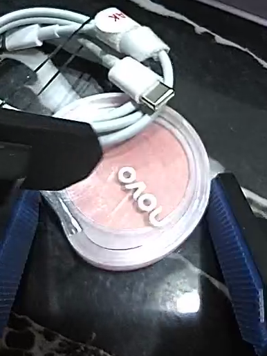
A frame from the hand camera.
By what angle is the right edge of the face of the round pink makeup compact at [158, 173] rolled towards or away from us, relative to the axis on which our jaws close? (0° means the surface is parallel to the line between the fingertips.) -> 1° towards
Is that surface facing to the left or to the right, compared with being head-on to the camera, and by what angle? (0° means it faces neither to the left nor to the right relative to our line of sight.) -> 3° right
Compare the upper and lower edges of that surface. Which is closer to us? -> lower
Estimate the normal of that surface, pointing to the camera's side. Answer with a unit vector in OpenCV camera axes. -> x=0.00, y=-0.32, z=-0.95
